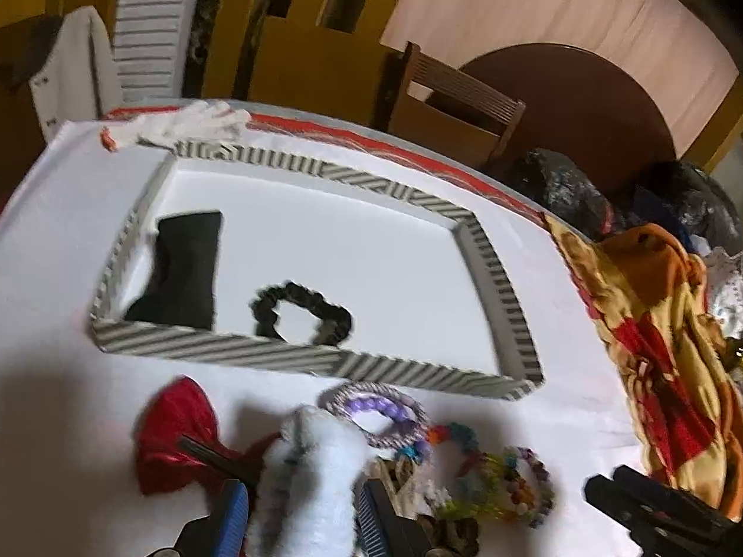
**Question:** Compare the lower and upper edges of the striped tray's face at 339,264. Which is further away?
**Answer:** the upper edge

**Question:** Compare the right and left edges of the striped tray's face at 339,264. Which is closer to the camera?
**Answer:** the left edge

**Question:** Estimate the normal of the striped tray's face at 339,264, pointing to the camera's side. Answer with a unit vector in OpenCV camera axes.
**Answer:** (0.40, -0.66, -0.64)

